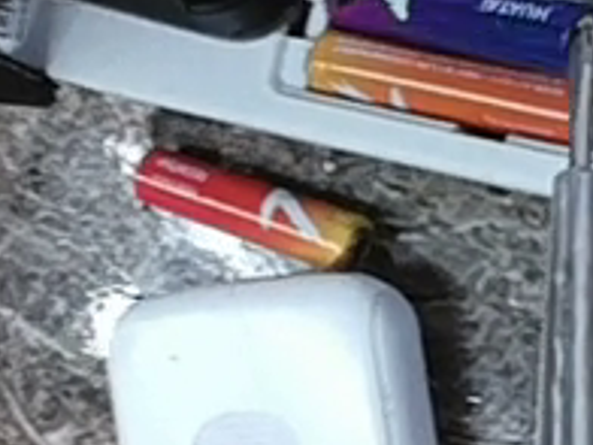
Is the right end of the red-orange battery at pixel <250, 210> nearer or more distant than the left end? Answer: nearer
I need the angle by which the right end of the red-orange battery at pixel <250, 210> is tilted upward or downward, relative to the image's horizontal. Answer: down by 19°
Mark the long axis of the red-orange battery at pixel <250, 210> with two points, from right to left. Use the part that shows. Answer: <364, 248> and <137, 171>
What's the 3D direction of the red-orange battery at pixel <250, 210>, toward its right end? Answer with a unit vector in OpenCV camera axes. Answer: [0.84, 0.27, -0.48]
